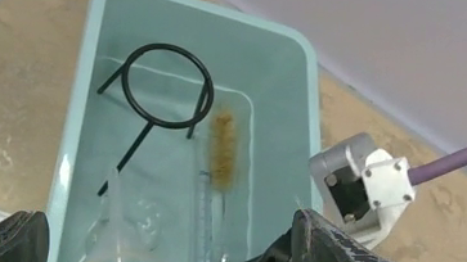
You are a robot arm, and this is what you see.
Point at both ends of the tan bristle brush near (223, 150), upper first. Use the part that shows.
(224, 108) and (222, 191)
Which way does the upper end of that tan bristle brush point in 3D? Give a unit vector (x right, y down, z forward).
x=0.01, y=-0.92, z=0.40
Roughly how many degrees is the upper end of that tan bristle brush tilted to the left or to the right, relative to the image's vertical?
1° to the right.
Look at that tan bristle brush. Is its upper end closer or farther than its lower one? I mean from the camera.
Farther.
